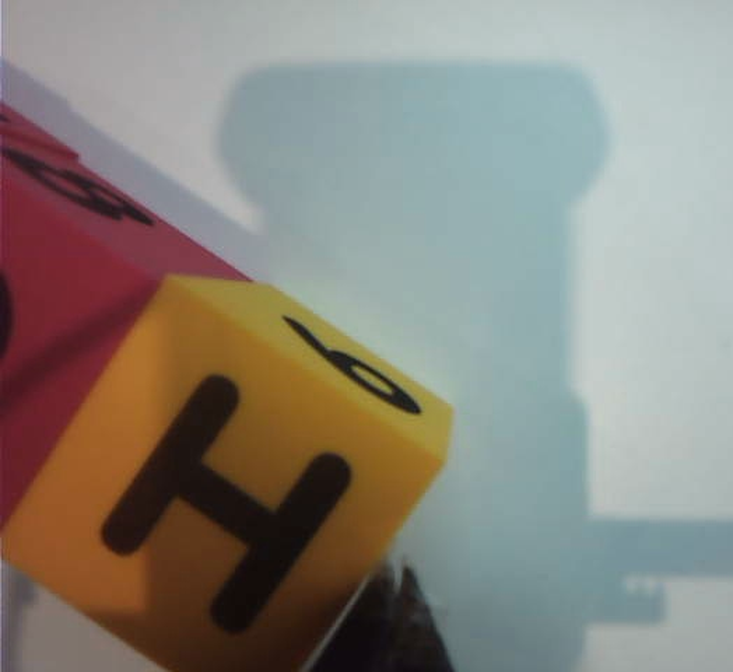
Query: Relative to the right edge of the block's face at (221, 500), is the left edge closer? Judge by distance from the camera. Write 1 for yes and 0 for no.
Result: 0
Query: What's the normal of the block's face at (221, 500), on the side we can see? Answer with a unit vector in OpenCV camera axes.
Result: [-0.13, 0.06, -0.99]
